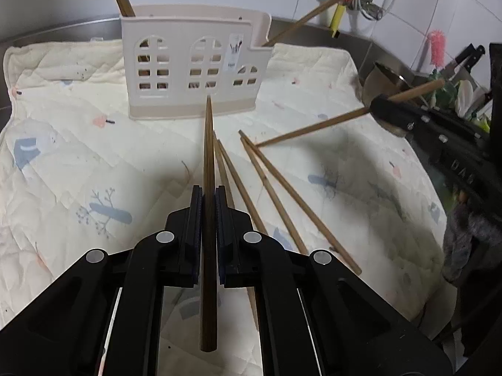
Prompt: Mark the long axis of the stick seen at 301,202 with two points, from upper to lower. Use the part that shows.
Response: 238,131 and 360,274

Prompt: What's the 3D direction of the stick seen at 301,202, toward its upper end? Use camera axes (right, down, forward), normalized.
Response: [-0.60, -0.75, 0.27]

